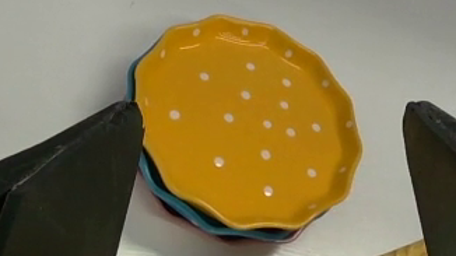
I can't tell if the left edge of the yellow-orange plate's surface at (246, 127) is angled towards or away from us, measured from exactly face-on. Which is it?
Towards us
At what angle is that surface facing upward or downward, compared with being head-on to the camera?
31° upward
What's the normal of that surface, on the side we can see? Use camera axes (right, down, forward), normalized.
x=0.35, y=-0.47, z=-0.81
